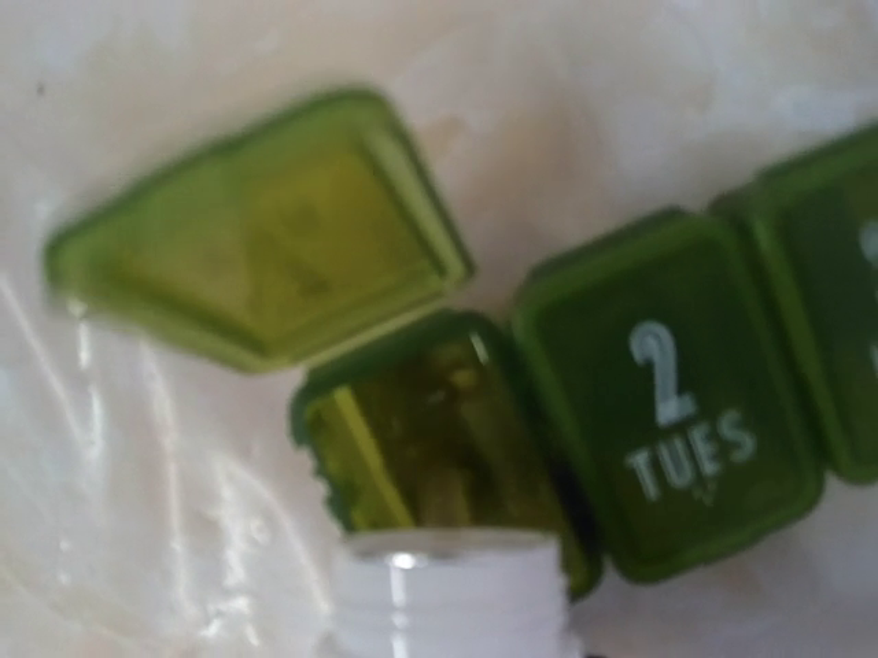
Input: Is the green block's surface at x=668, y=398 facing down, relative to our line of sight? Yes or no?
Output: Yes
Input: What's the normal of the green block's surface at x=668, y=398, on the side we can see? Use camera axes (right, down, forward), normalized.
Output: (-0.06, 0.15, -0.99)
